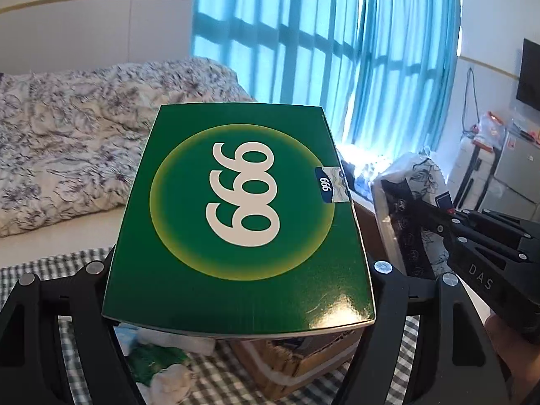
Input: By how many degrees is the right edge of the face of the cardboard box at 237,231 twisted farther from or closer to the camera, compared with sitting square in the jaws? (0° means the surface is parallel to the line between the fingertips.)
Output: 1° closer
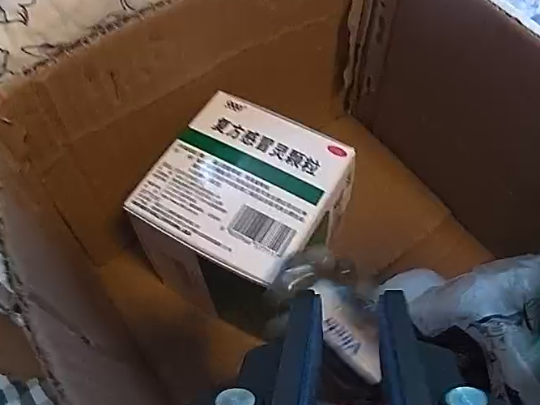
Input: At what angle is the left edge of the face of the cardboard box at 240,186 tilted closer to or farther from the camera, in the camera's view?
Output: 5° farther
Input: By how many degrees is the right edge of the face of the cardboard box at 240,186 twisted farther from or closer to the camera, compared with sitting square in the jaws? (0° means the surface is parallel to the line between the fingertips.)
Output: 6° farther
